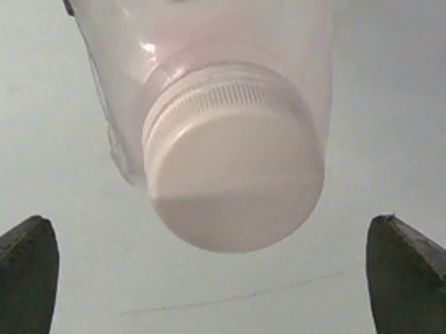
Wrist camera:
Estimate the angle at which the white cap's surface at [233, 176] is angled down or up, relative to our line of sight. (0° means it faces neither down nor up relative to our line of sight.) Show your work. Normal (right, down, forward): x=0.11, y=0.45, z=-0.89
Result: 28 deg down
